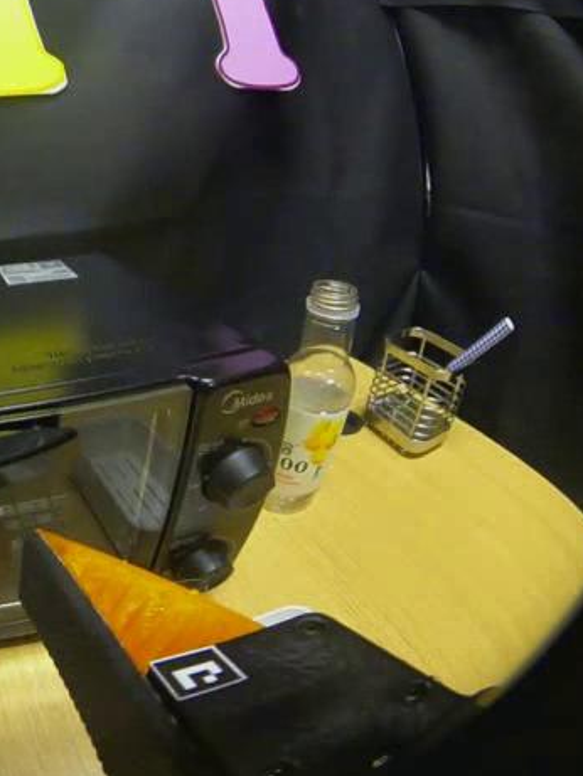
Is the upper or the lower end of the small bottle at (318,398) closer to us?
Upper.
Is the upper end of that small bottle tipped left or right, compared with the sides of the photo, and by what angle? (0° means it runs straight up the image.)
12° right.
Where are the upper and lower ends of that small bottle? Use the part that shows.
(334,280) and (285,514)
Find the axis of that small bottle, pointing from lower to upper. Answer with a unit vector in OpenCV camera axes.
(0.15, -0.95, -0.29)
